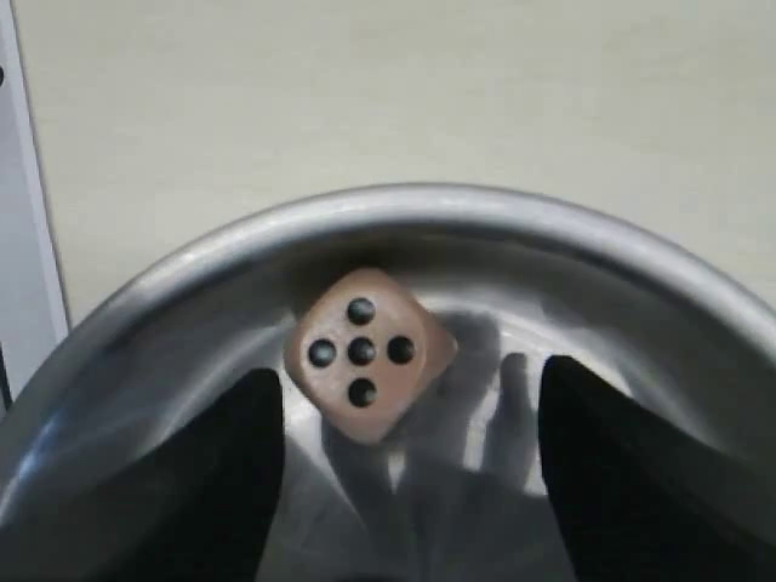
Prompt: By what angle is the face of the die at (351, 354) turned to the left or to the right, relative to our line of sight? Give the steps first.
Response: Normal (right, down, forward): [-0.09, -0.02, -1.00]
Result: left by 8°

